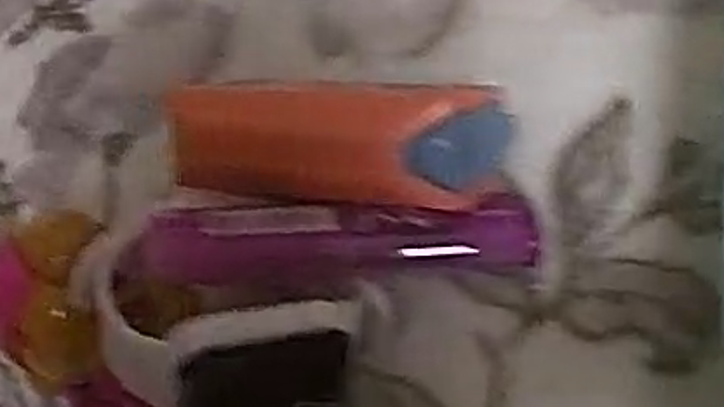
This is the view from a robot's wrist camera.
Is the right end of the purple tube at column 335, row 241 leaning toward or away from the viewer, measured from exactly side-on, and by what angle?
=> 0°
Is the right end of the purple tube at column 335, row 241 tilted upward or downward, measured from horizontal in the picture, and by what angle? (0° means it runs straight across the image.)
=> 0°
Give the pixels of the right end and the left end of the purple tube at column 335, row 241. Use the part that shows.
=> column 540, row 239 and column 132, row 241
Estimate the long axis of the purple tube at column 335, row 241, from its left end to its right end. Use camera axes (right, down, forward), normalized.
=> x=1.00, y=-0.01, z=0.02
